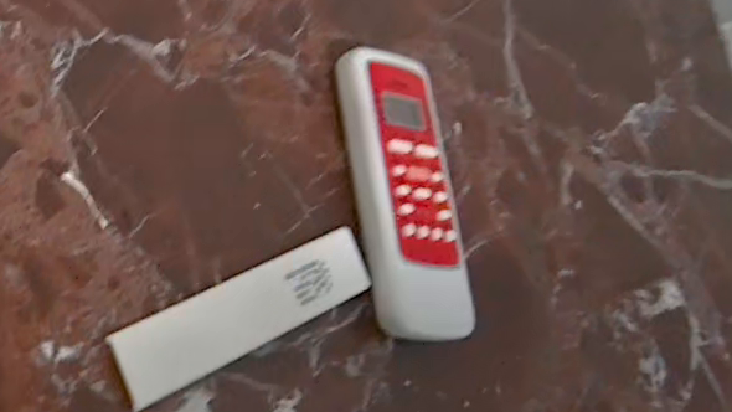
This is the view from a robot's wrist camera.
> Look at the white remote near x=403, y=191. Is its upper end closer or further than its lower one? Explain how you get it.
Ends: upper x=376, y=42; lower x=431, y=341
Axis, lower to upper (right, down, forward): (-0.17, -0.95, 0.25)
Result: Further.
